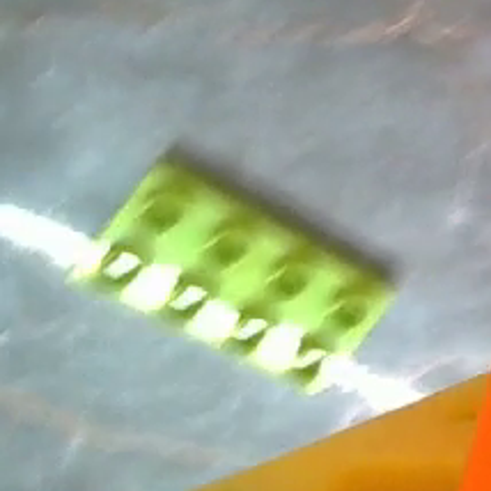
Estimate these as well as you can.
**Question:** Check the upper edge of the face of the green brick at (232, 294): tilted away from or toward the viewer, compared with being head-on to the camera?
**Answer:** toward the viewer

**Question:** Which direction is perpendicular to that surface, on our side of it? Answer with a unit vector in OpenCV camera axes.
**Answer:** x=-0.16, y=0.37, z=-0.92

